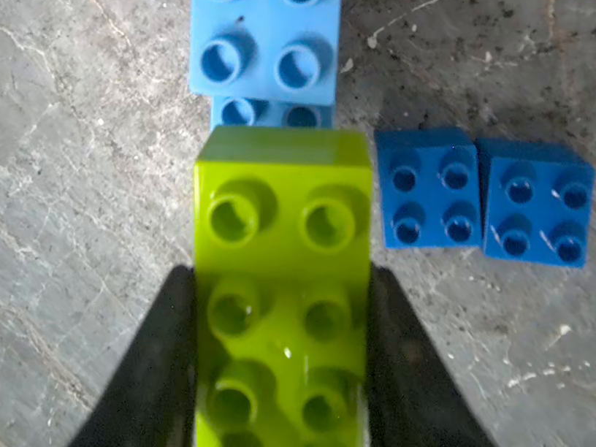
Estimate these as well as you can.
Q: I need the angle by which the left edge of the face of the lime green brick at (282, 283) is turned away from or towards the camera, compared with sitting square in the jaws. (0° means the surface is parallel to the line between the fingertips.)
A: Towards by 2 degrees
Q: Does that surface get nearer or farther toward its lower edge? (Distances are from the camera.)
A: Farther
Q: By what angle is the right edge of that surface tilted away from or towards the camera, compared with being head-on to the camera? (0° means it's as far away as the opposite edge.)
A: Away by 1 degree
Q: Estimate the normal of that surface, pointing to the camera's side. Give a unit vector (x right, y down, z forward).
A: x=0.04, y=0.42, z=-0.91
